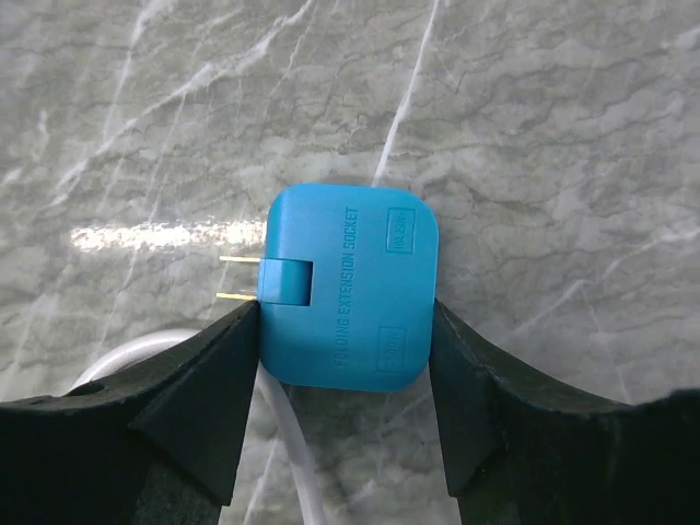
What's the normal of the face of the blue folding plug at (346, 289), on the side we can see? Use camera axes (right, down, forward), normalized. (-0.05, -0.05, -1.00)
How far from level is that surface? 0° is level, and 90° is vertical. 1 degree
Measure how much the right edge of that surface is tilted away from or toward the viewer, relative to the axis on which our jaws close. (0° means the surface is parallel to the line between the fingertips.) 1 degree toward the viewer
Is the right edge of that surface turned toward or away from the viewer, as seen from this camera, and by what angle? 4 degrees toward the viewer
